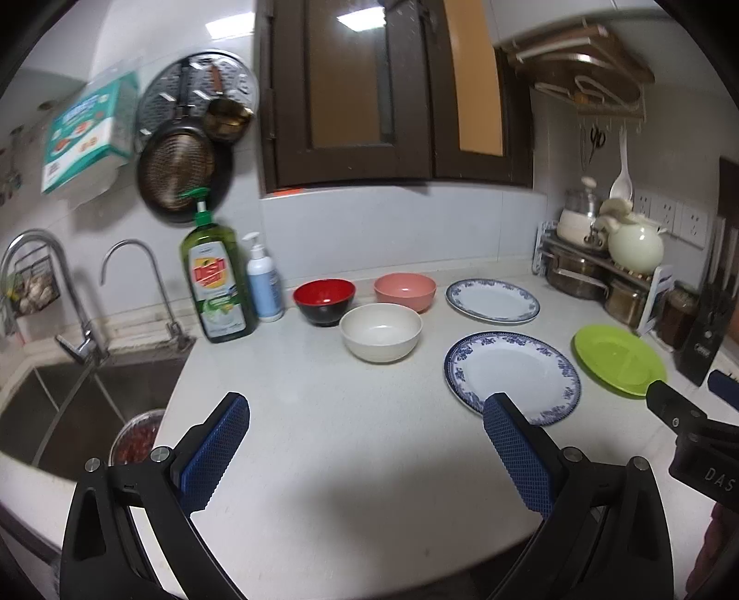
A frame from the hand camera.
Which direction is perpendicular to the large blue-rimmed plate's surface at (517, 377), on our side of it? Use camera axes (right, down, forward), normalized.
[-0.07, -0.90, -0.42]
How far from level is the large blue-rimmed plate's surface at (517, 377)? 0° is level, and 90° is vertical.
1 degree.
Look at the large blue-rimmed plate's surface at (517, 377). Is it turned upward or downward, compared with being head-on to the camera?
Up.
